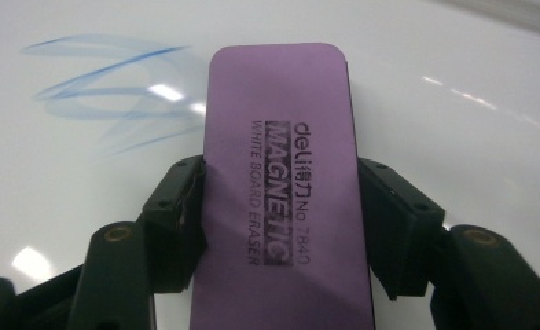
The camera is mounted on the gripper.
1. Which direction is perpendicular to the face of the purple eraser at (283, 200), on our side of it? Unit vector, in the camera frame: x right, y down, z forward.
(-0.02, -0.27, -0.96)
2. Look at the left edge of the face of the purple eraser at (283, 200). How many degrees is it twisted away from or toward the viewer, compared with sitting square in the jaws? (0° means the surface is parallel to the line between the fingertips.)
Away from the viewer by 5°.
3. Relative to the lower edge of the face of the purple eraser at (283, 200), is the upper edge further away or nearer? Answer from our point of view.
Further away.
